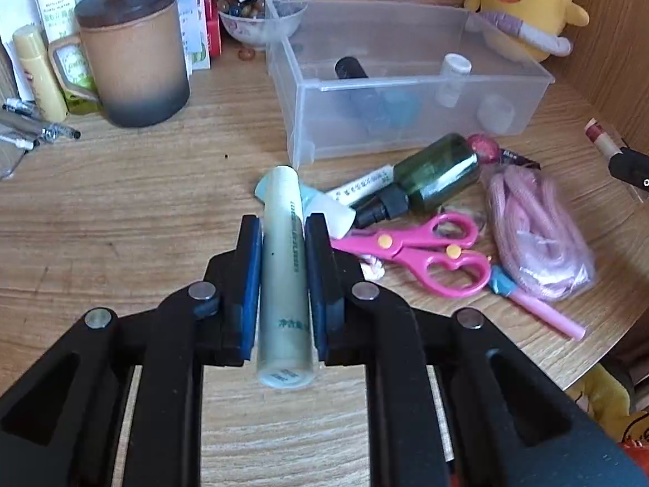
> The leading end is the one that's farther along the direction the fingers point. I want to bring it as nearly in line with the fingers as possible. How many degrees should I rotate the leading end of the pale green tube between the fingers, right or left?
0°
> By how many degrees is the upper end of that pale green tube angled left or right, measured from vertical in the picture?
Left by 1°
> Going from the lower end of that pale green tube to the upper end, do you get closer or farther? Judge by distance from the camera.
Farther
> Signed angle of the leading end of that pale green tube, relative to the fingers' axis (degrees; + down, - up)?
-14
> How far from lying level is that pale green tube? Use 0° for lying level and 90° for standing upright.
13°
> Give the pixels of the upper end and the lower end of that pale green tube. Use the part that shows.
(282, 165) and (286, 389)
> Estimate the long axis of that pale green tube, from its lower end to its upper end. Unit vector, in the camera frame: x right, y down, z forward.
(-0.11, -0.72, 0.68)
